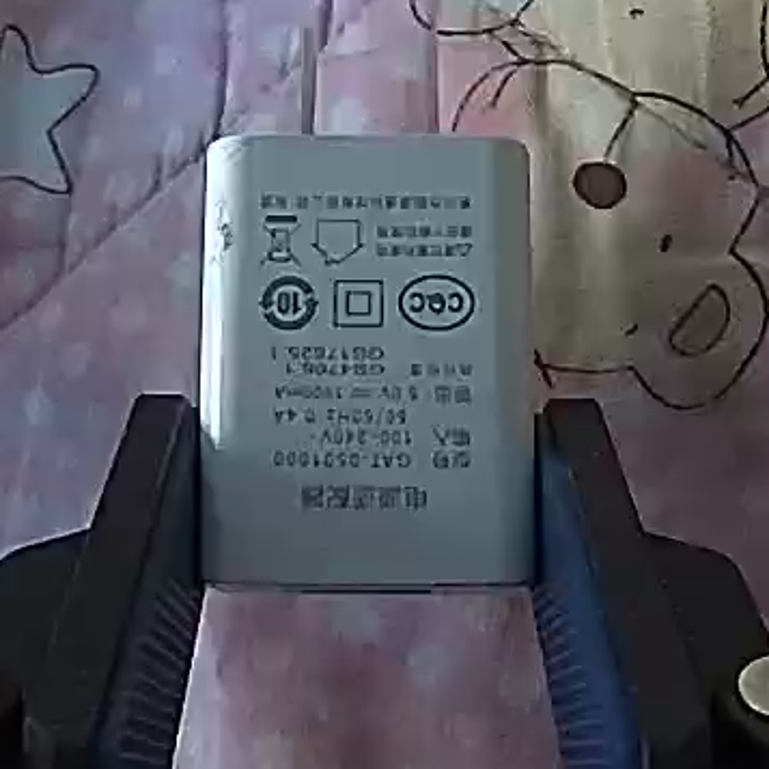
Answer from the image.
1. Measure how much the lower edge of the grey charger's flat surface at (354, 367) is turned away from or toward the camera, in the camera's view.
9° toward
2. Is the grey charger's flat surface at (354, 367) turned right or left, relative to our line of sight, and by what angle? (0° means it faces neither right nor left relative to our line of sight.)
2° left
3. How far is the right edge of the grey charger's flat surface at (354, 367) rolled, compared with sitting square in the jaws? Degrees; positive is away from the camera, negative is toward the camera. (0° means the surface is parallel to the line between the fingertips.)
-2
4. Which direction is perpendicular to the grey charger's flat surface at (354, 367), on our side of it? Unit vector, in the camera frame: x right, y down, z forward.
[-0.01, -0.15, -0.99]
